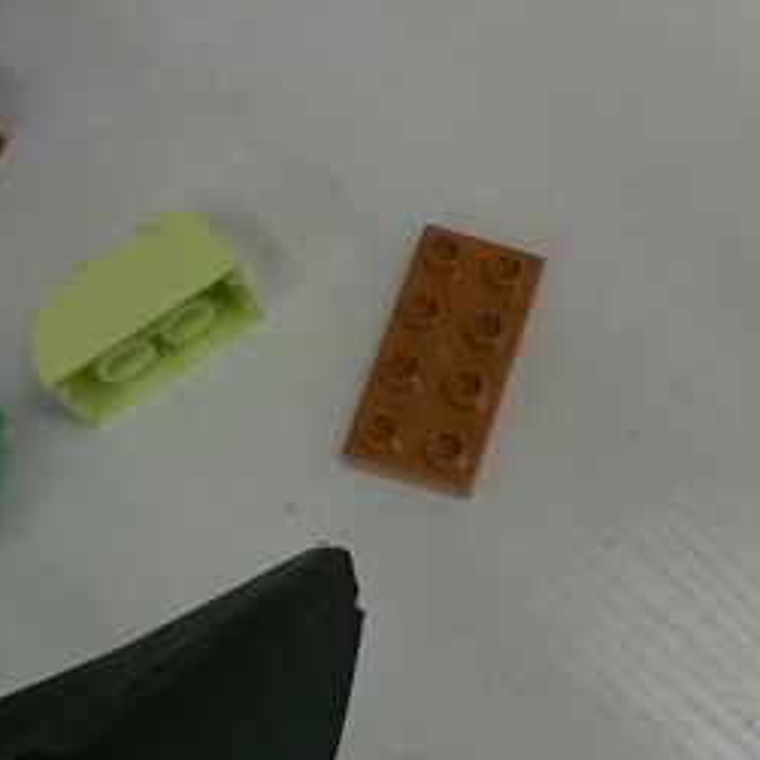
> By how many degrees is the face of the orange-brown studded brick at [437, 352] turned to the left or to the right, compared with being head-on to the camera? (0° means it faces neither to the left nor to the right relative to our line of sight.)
left by 4°
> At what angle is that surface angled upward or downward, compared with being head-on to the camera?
up by 21°
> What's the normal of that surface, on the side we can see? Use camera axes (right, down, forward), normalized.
x=-0.11, y=-0.33, z=-0.94
